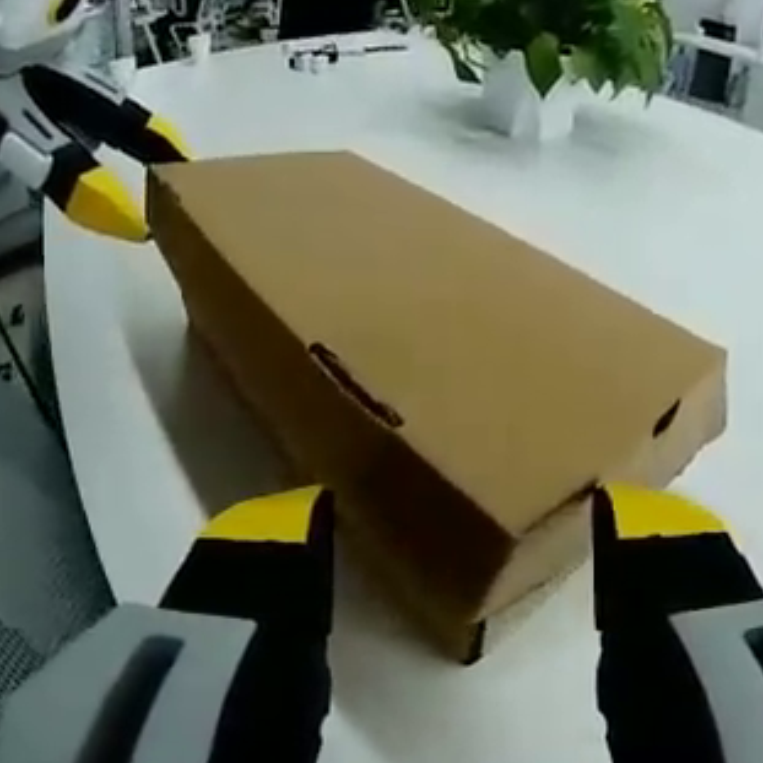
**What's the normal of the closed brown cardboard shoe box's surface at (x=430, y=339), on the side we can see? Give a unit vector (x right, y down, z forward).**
(0.00, -0.71, -0.71)

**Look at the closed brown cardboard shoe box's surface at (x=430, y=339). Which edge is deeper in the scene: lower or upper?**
Upper

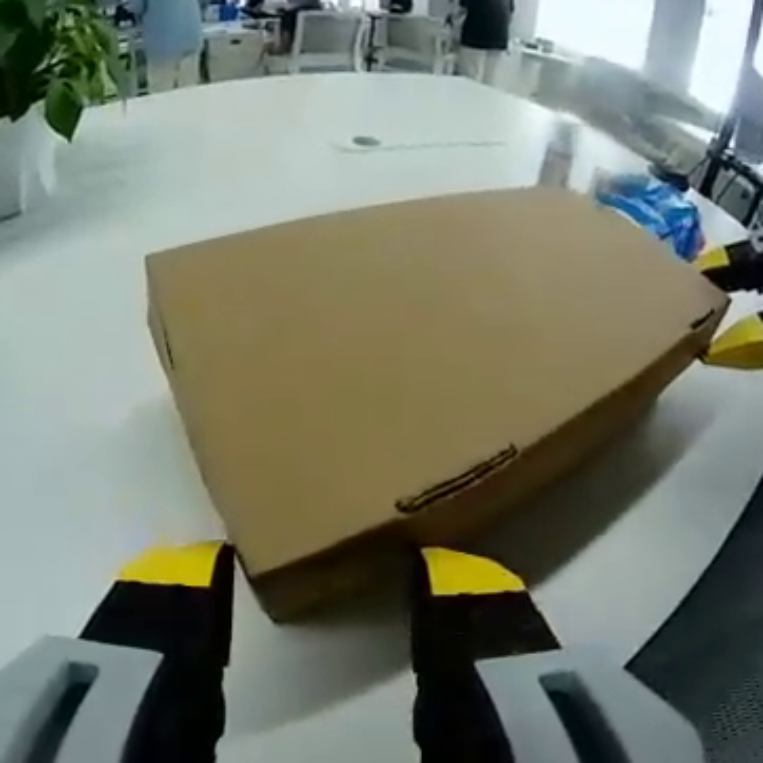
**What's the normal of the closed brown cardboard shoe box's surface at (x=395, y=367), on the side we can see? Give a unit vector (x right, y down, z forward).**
(0.12, -0.66, -0.74)

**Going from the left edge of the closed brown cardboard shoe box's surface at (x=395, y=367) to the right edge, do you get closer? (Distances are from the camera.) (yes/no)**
No

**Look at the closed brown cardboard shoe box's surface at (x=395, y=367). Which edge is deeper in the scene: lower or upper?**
Upper

